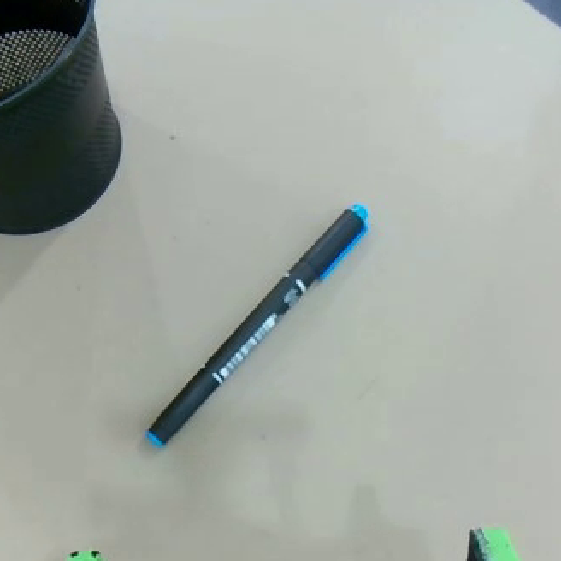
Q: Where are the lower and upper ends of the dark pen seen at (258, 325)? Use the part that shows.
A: (152, 443) and (367, 209)
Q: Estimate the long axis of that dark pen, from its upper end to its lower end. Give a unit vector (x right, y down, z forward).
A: (-0.65, 0.69, -0.33)
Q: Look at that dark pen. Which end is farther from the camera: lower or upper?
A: upper
